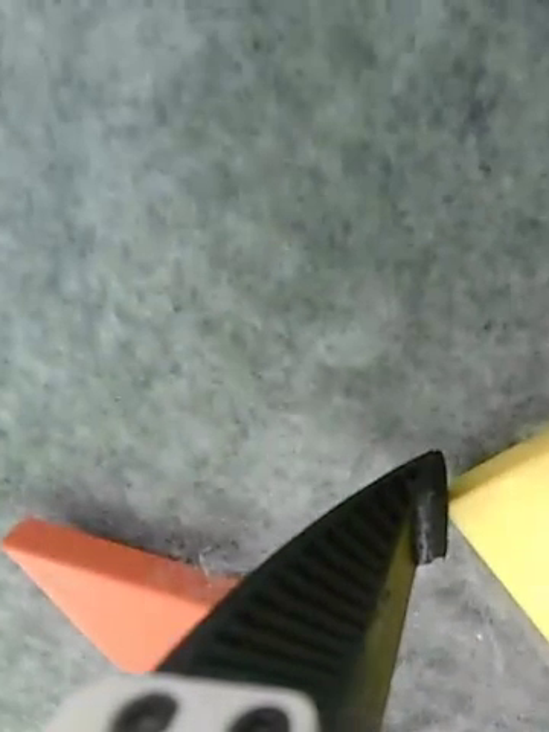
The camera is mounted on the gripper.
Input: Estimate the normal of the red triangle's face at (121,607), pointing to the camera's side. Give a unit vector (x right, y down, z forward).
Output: (-0.34, 0.42, -0.84)
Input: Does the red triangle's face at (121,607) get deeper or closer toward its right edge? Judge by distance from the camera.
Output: closer
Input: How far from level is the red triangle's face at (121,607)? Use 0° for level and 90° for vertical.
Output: 2°
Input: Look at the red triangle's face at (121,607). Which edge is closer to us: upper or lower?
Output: upper
